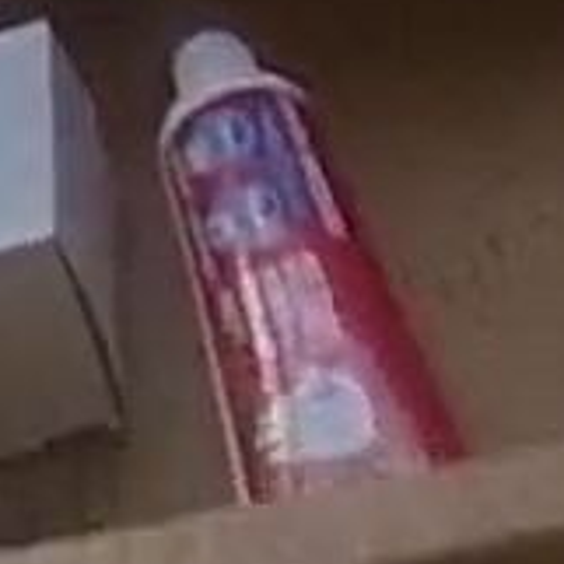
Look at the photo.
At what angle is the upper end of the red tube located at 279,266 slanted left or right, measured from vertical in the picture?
19 degrees left
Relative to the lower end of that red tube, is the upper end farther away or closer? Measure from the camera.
farther away
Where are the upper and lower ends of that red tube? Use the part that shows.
193,33 and 355,501
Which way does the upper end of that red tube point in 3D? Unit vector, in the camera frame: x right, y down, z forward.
[-0.21, -0.60, 0.77]
